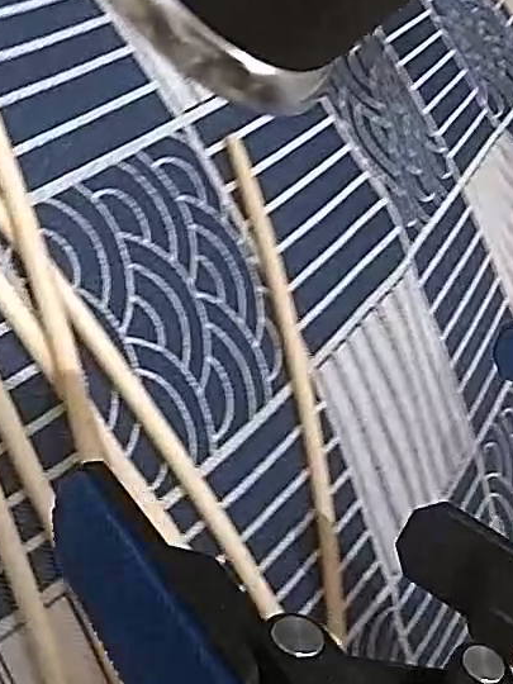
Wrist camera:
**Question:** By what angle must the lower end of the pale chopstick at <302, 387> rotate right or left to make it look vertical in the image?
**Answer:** Turn it left by 12 deg

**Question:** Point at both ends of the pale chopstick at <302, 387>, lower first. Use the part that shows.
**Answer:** <337, 645> and <229, 136>

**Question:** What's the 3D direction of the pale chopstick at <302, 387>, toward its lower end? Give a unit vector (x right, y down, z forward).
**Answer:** (0.27, 0.96, -0.01)

